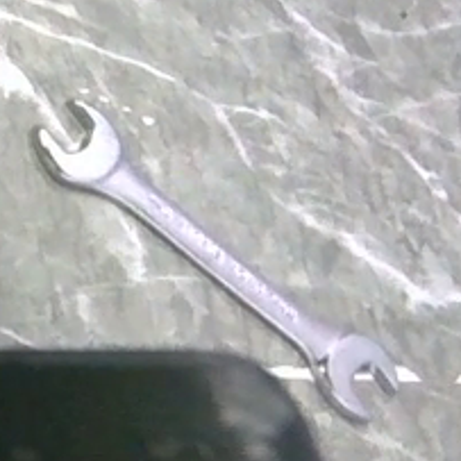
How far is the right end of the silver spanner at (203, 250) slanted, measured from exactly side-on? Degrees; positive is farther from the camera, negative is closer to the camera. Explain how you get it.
Ends: right (386, 401); left (46, 120)
Axis, left to right (right, down, forward): (0.69, 0.61, 0.38)
Result: 23
